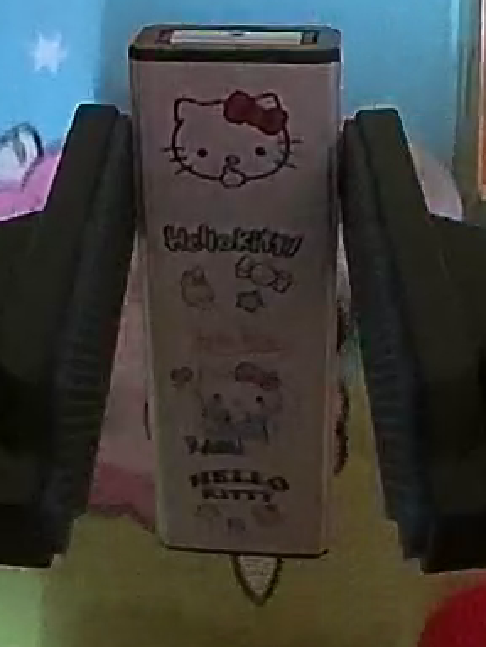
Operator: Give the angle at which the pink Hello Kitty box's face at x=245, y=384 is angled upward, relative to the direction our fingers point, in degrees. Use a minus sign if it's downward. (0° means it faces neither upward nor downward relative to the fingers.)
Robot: 9
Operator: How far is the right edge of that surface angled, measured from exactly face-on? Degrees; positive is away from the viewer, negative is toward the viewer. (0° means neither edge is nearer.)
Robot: -5
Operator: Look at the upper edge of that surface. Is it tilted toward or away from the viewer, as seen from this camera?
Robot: toward the viewer
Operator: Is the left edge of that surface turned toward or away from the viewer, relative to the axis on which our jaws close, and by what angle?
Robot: away from the viewer by 5°
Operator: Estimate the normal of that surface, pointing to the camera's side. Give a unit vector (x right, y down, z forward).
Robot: (-0.07, 0.52, -0.85)
